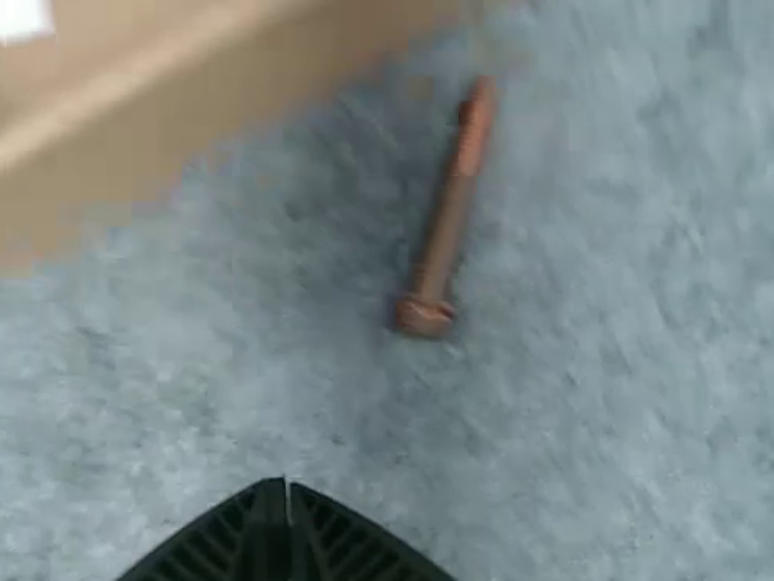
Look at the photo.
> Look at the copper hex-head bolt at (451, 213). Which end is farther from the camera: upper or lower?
upper
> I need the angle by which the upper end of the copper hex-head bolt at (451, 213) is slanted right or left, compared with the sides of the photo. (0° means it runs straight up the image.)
15 deg right
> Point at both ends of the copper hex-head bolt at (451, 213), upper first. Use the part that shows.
(489, 77) and (417, 336)
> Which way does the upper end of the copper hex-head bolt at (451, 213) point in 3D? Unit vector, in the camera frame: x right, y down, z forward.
x=0.26, y=-0.93, z=0.25
